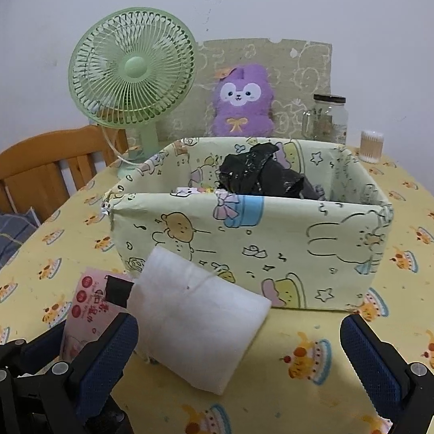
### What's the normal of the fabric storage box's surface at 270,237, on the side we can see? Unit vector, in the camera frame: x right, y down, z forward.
[-0.21, 0.54, -0.82]

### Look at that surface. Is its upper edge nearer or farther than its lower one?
Nearer

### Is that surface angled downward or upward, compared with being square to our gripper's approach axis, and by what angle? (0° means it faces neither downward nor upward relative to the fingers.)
25° down

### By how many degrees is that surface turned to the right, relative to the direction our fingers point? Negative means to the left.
-9

